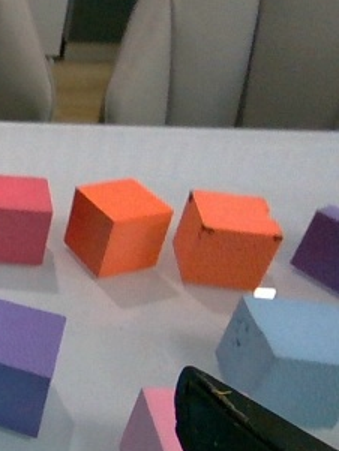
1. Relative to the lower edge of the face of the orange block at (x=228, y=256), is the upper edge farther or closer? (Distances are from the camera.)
Closer
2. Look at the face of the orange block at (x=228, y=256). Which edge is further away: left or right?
Right
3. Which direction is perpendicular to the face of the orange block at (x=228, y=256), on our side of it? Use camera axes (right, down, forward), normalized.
[0.12, 0.56, -0.82]
